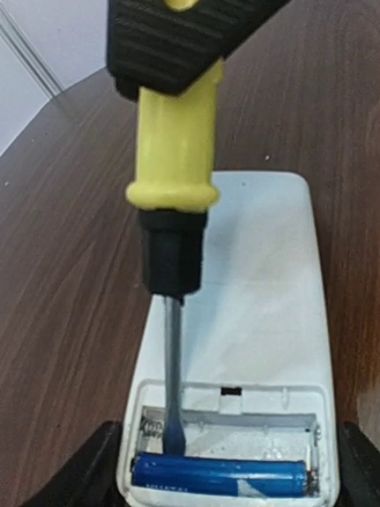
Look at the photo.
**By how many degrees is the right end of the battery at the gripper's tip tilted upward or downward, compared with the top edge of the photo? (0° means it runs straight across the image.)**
Down by 4°

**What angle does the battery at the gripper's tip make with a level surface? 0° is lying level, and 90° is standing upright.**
23°

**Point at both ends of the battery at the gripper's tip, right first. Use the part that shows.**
(308, 480) and (132, 468)

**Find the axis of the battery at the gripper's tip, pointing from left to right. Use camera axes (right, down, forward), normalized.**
[0.98, 0.02, -0.18]

